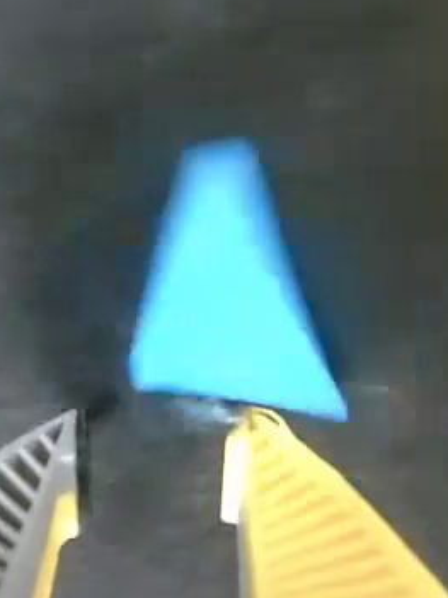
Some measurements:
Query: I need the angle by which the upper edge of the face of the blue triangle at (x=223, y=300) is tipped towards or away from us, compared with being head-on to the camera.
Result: Towards us by 26 degrees
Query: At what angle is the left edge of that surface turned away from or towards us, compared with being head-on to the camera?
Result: Towards us by 8 degrees
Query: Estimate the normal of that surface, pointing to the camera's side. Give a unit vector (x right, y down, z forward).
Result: x=0.13, y=0.44, z=-0.89
